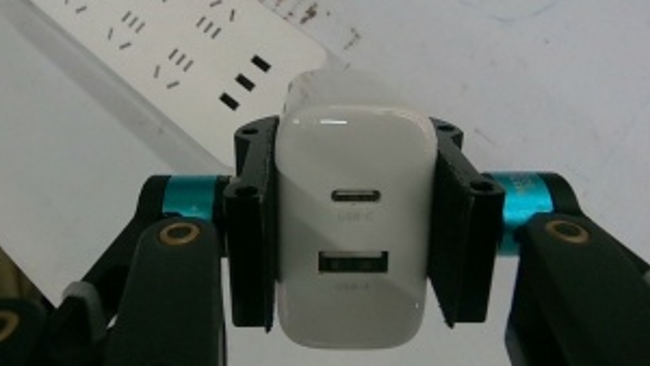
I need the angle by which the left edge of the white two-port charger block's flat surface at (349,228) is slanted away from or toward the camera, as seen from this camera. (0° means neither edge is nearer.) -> toward the camera by 7°
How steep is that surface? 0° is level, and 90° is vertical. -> 30°
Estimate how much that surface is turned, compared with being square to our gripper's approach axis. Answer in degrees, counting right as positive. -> 0
